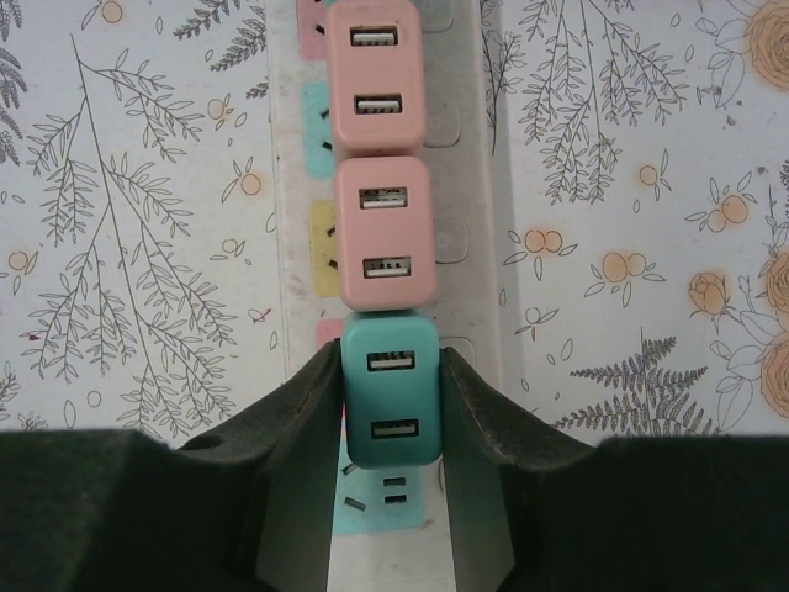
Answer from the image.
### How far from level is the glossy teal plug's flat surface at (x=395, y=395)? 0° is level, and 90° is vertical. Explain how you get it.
Normal (right, down, forward): [0.07, 0.02, -1.00]
Up: [0.06, 0.00, -1.00]
Result: 1°.

